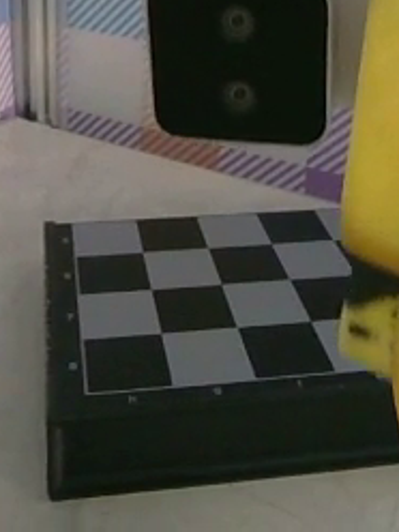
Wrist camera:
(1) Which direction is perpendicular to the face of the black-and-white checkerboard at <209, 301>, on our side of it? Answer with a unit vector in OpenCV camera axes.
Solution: [0.03, -0.85, -0.52]
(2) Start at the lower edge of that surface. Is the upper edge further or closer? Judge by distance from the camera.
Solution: further
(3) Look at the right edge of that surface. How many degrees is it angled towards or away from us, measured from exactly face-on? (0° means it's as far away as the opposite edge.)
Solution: 4 degrees away from us
